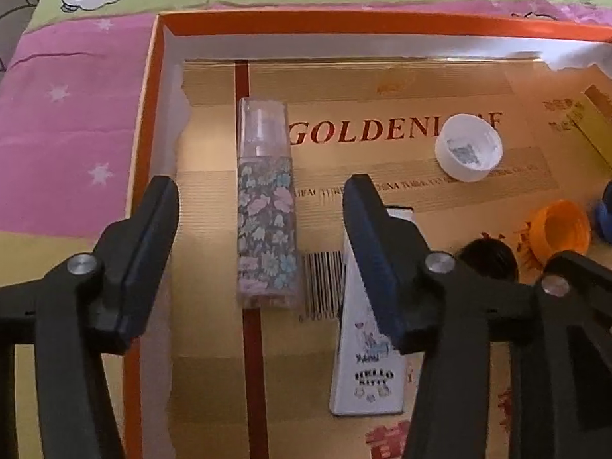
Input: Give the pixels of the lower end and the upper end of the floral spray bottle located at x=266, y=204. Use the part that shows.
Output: x=270, y=309 and x=262, y=98
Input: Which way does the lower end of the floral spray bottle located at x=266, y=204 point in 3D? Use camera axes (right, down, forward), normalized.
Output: x=0.09, y=0.92, z=-0.38
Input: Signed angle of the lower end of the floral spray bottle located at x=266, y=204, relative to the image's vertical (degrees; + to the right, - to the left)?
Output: 2
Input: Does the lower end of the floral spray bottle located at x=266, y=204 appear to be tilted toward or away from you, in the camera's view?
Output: Toward me
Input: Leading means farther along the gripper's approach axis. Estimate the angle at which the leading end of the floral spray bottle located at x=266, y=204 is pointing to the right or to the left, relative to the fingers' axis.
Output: 2 degrees to the left
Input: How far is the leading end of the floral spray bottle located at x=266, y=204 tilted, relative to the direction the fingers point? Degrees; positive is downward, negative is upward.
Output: -31
